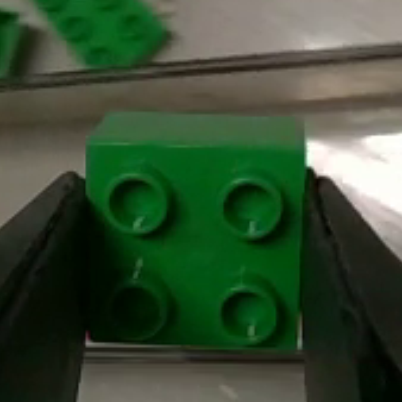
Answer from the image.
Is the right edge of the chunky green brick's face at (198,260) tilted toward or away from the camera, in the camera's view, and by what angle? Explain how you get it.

Normal (right, down, forward): [-0.05, 0.26, -0.96]
Result: toward the camera by 3 deg

